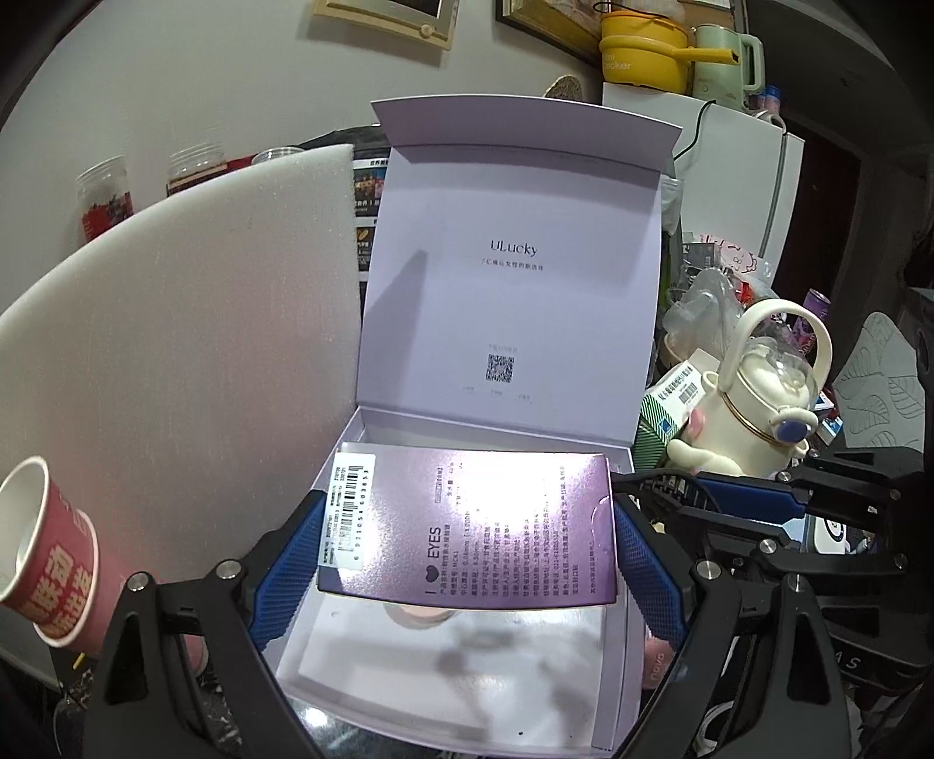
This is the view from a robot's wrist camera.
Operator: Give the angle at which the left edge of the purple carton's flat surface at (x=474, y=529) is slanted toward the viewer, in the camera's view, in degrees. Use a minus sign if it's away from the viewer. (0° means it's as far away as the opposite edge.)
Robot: 3
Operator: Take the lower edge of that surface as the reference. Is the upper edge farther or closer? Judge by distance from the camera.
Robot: farther
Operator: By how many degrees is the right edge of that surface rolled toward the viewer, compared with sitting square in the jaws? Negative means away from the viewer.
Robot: 0
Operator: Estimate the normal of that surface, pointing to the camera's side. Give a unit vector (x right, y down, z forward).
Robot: x=0.03, y=-0.56, z=-0.83
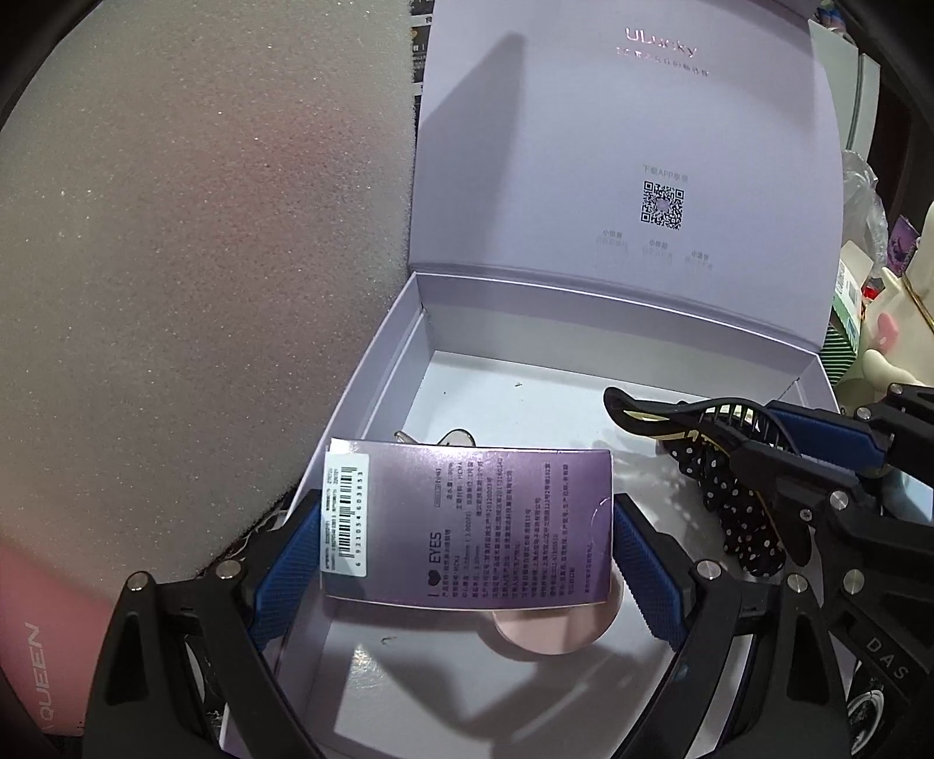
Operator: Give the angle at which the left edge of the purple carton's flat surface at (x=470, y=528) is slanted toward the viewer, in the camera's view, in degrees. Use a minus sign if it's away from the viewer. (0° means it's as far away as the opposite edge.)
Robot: 3
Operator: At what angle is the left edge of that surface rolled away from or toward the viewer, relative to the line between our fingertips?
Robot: toward the viewer by 2°
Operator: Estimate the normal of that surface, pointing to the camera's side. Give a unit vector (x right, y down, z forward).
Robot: x=0.05, y=-0.45, z=-0.89
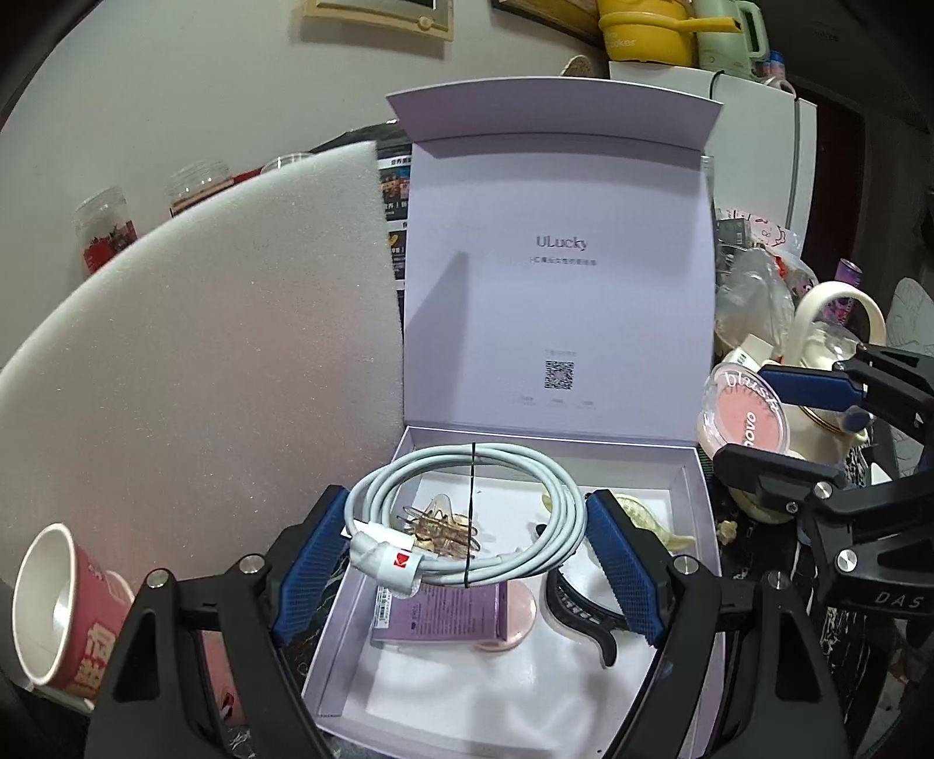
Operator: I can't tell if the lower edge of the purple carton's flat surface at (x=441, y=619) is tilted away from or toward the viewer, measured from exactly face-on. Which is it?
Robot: toward the viewer
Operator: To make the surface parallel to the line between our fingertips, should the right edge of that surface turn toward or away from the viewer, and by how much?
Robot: turn it away from the viewer by 30°
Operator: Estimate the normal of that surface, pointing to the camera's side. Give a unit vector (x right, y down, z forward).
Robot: x=-0.49, y=-0.65, z=-0.58
